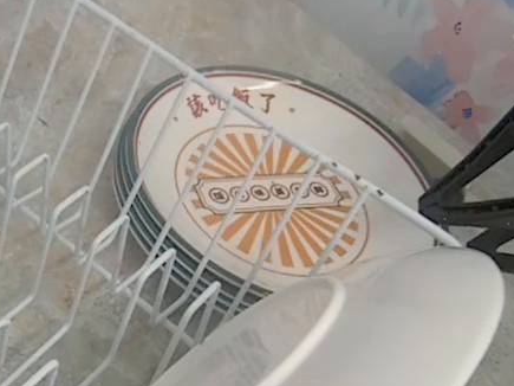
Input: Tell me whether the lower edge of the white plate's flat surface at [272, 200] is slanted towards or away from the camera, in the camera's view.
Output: towards
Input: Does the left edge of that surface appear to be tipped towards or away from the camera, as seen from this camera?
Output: towards
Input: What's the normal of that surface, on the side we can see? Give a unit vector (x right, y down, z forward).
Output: (0.31, -0.69, -0.65)
